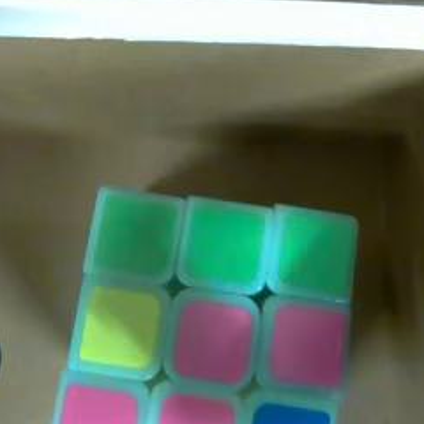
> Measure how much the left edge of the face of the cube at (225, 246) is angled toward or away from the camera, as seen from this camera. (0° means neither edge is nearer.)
toward the camera by 2°
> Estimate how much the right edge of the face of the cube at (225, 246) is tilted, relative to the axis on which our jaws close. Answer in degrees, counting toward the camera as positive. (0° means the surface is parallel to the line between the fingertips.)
-1
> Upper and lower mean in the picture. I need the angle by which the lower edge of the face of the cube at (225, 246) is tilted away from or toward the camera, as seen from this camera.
0°
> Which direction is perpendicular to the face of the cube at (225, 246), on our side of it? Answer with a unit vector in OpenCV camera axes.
(0.01, -0.06, -1.00)
